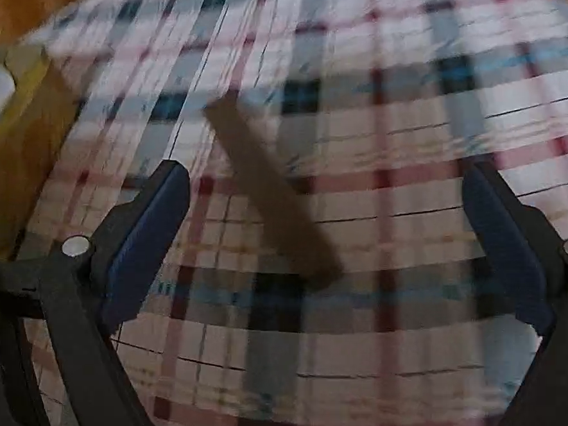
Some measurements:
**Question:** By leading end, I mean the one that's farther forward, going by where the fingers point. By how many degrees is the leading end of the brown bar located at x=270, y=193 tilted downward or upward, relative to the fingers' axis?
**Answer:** 24 degrees up

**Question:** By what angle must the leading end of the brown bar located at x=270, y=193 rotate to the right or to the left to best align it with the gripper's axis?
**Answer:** turn it 34 degrees right

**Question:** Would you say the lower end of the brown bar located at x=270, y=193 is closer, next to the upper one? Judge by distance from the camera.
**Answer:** yes

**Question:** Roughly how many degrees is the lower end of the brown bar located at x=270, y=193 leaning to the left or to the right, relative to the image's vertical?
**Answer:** 32 degrees right

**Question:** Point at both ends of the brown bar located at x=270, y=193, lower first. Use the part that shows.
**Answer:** x=329, y=284 and x=215, y=99

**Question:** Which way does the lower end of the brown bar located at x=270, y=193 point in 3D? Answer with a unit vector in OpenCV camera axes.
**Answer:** (0.47, 0.76, -0.45)

